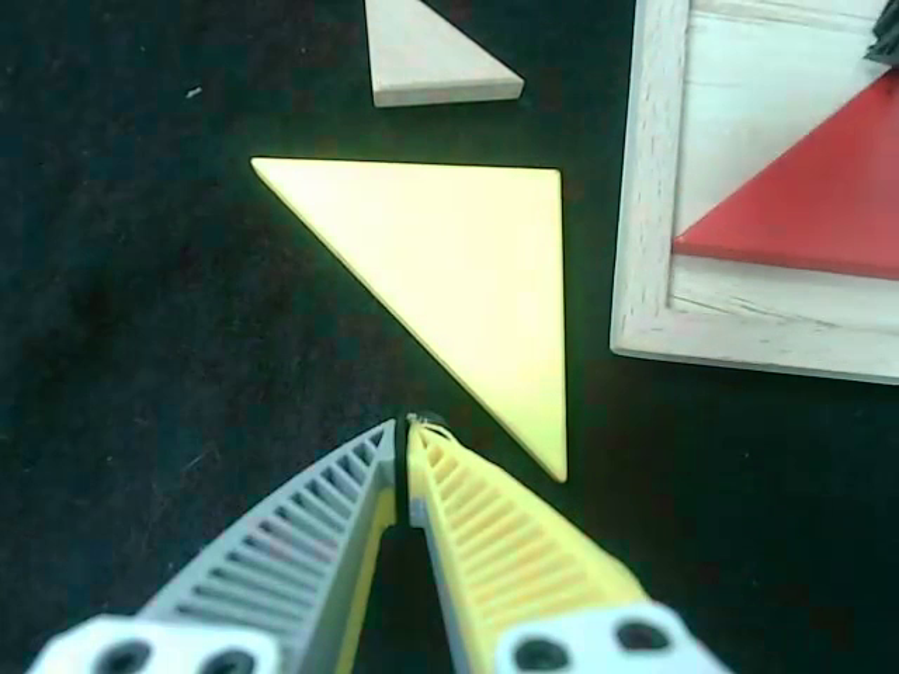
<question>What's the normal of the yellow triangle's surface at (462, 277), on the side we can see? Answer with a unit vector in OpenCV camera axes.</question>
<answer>[0.04, -0.12, -0.99]</answer>
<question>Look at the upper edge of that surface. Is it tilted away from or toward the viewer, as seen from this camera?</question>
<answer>away from the viewer</answer>
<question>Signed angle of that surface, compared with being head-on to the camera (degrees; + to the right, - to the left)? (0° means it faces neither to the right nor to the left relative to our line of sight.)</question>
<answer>3</answer>
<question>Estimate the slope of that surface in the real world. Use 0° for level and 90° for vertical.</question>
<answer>1 deg</answer>
